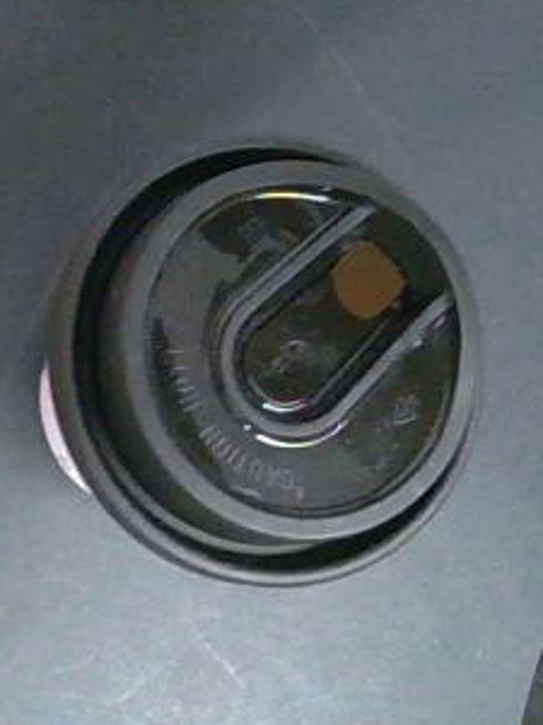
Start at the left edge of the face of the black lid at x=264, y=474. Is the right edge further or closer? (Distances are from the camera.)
Further.
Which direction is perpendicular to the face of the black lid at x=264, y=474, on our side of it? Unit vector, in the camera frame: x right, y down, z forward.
[0.38, -0.13, -0.92]
